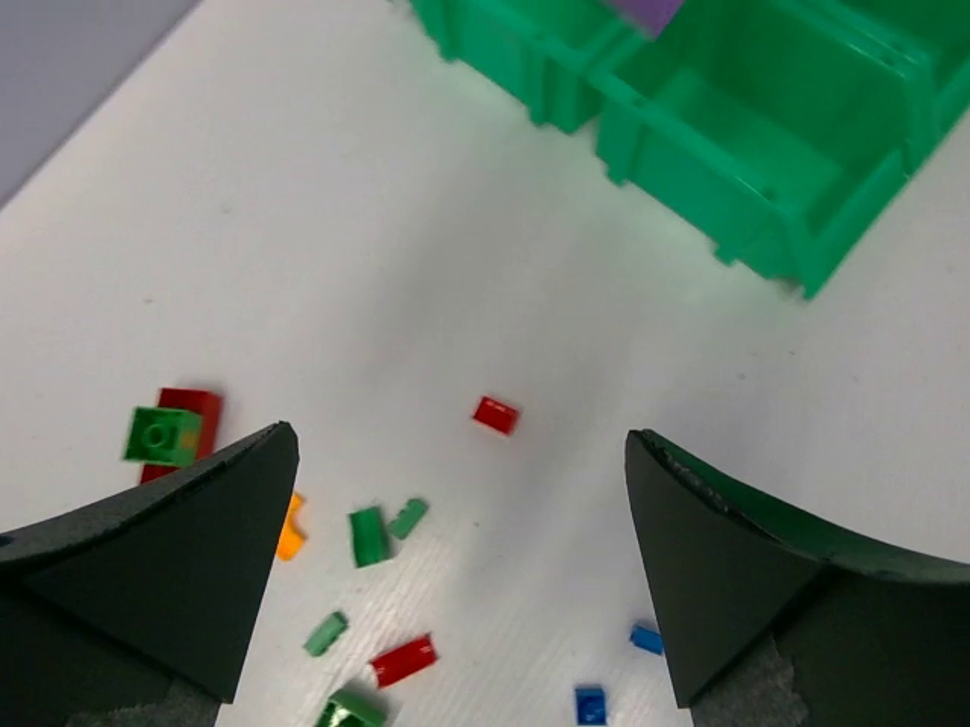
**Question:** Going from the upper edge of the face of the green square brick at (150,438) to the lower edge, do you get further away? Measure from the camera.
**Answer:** No.

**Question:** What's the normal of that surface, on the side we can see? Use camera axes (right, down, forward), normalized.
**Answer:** (0.00, -0.27, -0.96)

